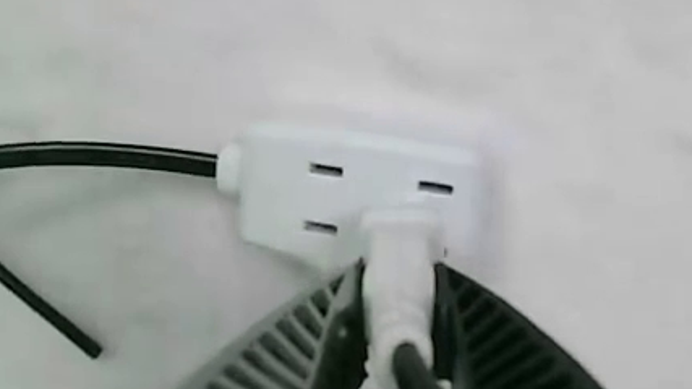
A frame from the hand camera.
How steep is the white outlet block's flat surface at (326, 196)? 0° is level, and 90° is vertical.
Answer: 1°
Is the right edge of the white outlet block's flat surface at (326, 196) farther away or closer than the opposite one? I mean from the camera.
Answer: Closer
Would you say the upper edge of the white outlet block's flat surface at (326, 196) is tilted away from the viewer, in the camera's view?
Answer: No
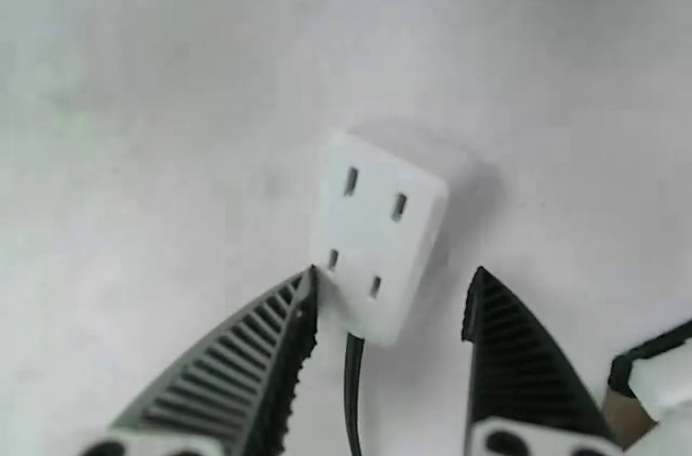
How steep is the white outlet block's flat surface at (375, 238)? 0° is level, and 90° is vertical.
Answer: 29°
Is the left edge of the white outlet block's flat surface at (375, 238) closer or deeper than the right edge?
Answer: Deeper
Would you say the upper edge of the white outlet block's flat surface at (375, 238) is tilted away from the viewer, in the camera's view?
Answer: No
